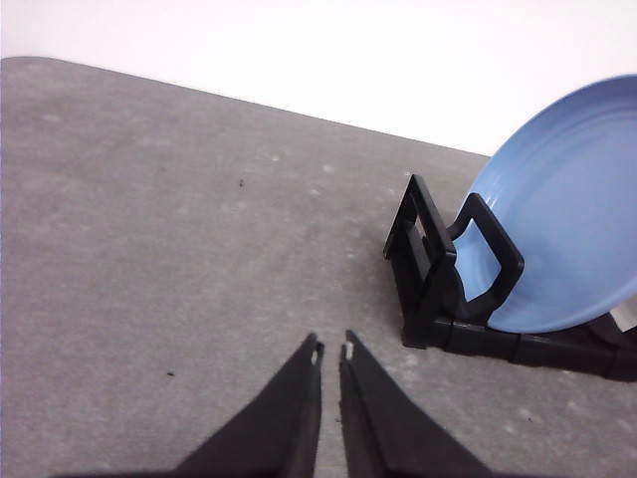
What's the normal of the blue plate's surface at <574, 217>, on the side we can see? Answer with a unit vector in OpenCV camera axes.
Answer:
[-0.86, -0.44, -0.25]
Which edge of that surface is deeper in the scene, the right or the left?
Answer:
left
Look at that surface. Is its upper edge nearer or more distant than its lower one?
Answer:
more distant
